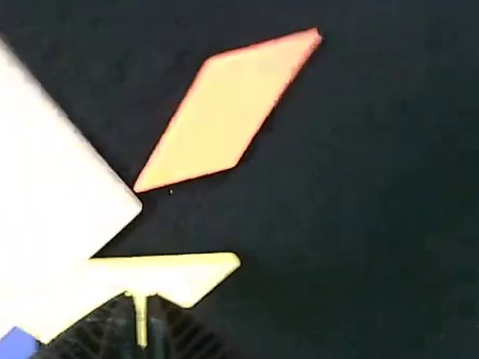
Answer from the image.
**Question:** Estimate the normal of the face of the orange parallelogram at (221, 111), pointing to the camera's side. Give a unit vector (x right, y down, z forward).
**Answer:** [0.28, 0.17, -0.95]

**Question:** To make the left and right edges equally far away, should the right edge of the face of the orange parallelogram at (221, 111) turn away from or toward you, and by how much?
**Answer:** Turn it toward me by 14°

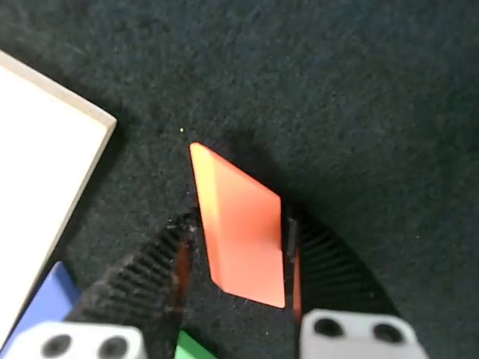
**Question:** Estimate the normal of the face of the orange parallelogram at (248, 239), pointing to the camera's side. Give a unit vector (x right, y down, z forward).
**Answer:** [0.05, 0.46, -0.88]

